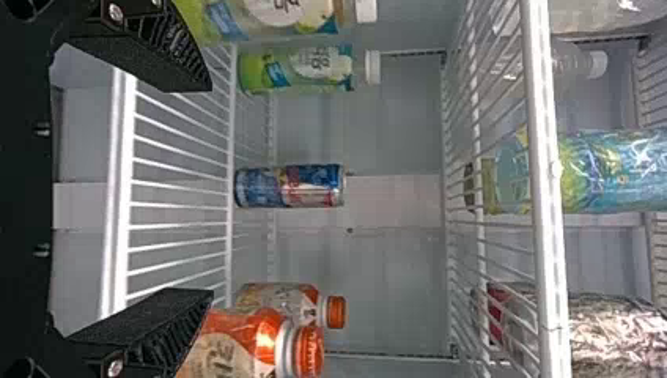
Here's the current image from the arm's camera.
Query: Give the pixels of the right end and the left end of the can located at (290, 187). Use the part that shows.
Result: (344, 185) and (234, 189)
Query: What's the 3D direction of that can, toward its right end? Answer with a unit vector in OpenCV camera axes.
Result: (0.98, -0.03, -0.17)
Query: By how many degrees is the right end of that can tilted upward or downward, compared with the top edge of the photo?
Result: Upward by 2 deg
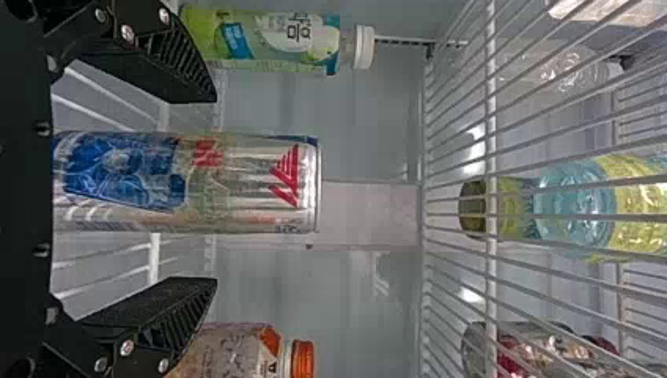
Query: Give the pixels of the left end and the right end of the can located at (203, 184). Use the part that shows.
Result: (51, 179) and (320, 188)
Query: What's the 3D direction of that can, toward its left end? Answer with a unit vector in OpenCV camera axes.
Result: (-1.00, -0.03, -0.08)
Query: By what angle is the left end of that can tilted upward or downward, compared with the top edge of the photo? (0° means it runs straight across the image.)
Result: Upward by 2 deg
